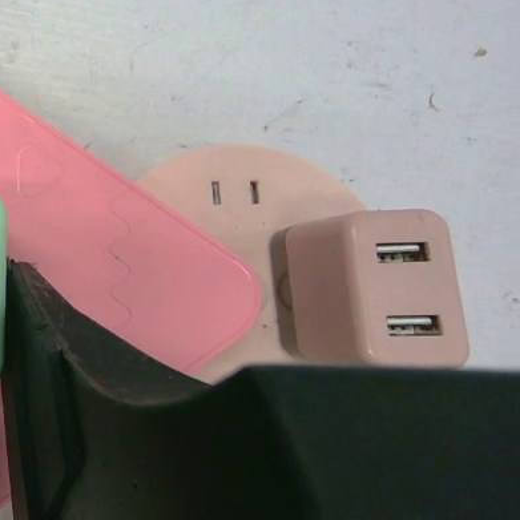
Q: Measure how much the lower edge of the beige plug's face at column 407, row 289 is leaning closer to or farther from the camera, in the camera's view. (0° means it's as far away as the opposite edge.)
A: 5 deg closer.
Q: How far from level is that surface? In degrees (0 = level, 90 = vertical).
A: 6 deg.
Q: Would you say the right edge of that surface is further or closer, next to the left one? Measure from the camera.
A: Further.
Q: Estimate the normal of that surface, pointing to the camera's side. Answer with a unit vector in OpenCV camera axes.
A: (0.32, -0.10, -0.94)
